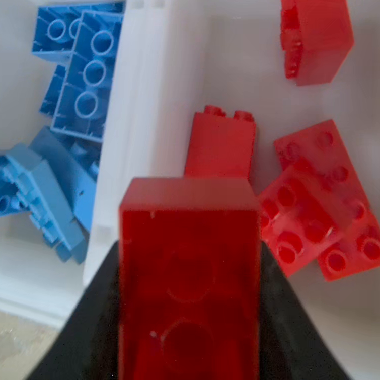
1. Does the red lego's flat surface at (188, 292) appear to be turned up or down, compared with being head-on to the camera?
down
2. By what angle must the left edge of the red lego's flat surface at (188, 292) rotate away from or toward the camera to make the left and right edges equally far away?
0°
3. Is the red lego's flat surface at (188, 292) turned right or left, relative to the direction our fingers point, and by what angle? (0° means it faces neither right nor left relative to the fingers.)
0°
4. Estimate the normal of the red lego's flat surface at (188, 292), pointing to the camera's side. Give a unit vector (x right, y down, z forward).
x=0.00, y=0.25, z=-0.97
